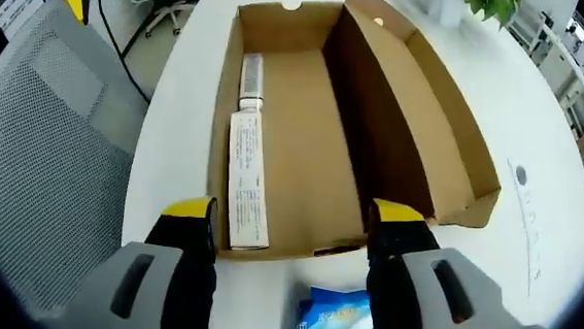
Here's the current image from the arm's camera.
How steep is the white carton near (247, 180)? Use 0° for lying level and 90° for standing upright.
0°
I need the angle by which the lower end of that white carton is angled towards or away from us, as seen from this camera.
20° towards us
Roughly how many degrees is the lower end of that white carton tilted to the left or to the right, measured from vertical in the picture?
2° to the right
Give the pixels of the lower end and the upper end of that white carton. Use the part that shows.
(251, 249) and (245, 110)
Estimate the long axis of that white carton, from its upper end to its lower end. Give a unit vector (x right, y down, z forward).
(0.12, 0.92, -0.36)
